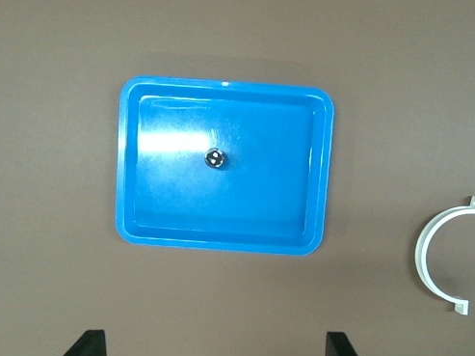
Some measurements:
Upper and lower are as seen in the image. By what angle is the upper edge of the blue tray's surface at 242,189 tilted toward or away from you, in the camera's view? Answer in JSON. {"direction": "toward", "degrees": 3}
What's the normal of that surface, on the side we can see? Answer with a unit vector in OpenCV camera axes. [0.00, 0.02, -1.00]
